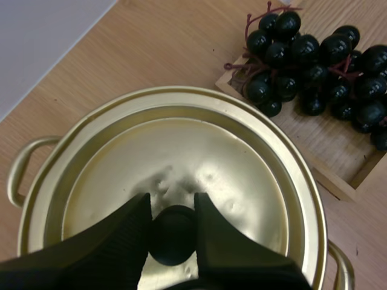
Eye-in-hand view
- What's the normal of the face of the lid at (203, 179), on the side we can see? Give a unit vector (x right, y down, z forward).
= (-0.02, -0.11, -0.99)
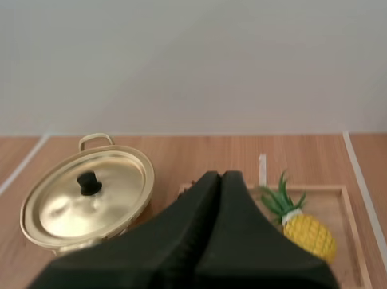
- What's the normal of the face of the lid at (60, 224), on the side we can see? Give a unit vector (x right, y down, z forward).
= (-0.19, -0.73, -0.66)
